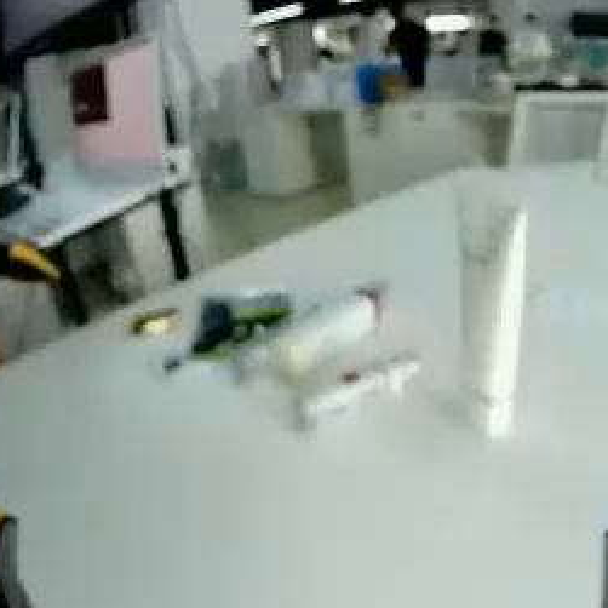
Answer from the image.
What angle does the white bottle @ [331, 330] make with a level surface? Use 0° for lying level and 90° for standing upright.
1 deg
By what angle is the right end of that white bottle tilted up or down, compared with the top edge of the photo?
30 deg up
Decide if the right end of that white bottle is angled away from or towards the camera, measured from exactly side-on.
away from the camera
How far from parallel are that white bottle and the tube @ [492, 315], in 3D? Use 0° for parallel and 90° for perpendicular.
89 deg
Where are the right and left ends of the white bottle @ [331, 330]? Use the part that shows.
[389, 296] and [272, 363]
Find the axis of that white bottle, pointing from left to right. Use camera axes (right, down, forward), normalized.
x=0.73, y=-0.37, z=0.57
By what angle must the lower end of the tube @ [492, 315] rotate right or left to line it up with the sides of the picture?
turn it 1 deg right
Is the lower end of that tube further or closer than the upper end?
further
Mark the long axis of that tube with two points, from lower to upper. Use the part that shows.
[486, 437] and [490, 194]
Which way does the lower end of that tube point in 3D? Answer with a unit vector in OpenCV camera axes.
x=0.14, y=0.91, z=0.39
